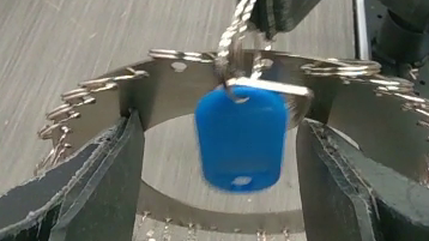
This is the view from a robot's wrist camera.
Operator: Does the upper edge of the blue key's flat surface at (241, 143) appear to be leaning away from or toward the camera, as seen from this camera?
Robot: Toward the camera
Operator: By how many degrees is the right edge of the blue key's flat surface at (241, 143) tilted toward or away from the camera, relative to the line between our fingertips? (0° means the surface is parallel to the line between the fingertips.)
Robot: Away from the camera by 1°
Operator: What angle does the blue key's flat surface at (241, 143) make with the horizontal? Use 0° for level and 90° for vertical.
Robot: 72°
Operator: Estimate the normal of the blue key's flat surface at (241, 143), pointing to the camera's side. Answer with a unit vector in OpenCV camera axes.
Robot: [-0.01, 0.64, -0.77]
